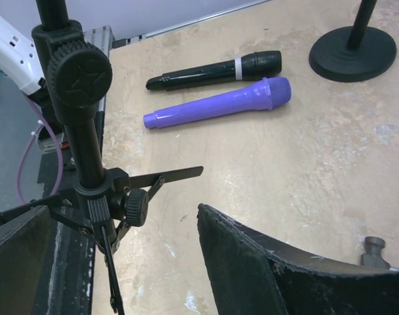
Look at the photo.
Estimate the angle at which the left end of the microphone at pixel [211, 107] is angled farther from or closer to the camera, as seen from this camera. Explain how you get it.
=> Ends: left [143, 123]; right [290, 88]
Axis, right to left (right, down, forward): (-0.97, 0.18, 0.15)
Result: 5° farther from the camera.
